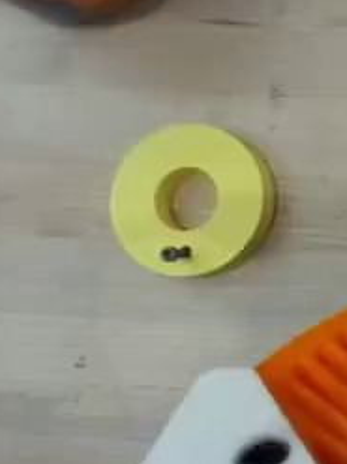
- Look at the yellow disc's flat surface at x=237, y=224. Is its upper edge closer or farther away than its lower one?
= farther away
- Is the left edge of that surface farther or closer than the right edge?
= farther
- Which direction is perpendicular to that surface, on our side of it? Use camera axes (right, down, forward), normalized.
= [-0.53, -0.12, -0.84]
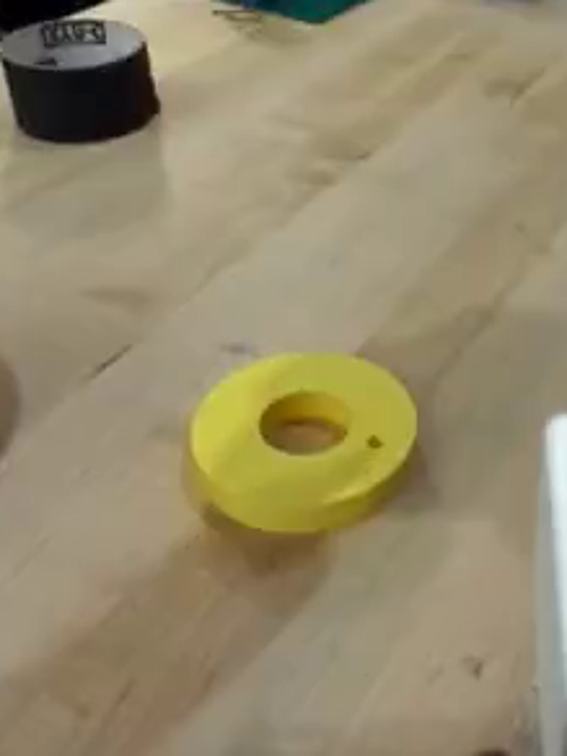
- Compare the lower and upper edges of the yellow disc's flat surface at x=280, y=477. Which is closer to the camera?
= lower
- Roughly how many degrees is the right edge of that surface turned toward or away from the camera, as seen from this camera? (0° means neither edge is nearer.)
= 6° toward
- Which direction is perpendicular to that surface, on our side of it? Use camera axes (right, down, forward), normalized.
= [-0.07, -0.75, -0.66]
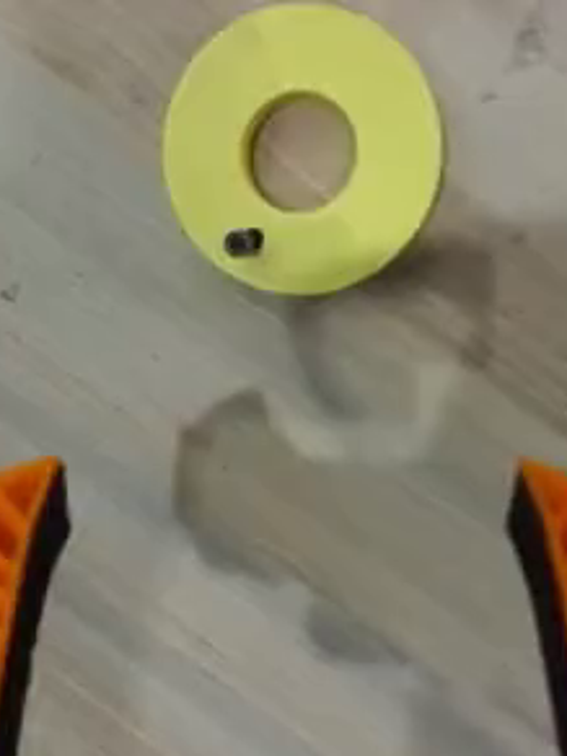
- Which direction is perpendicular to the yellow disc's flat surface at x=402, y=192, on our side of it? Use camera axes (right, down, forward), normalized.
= [-0.15, 0.09, -0.98]
